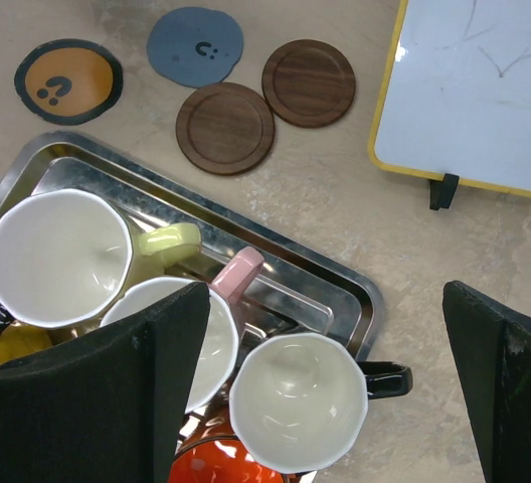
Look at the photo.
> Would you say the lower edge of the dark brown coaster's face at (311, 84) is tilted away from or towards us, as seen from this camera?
towards
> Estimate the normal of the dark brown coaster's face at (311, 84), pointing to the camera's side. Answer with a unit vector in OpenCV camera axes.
[-0.05, -0.13, -0.99]
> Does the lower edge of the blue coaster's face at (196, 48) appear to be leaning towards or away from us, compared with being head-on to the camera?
towards
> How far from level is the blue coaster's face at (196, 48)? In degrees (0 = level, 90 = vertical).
1°
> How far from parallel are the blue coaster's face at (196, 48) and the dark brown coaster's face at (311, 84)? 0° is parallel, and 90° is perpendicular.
0°
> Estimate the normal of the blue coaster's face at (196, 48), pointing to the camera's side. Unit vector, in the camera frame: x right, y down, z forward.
[-0.06, -0.13, -0.99]
